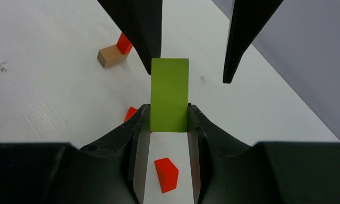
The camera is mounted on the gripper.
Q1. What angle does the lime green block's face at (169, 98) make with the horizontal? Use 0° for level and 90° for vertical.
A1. 44°

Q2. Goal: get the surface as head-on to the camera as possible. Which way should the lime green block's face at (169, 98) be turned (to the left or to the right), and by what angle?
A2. turn it to the right by 4°

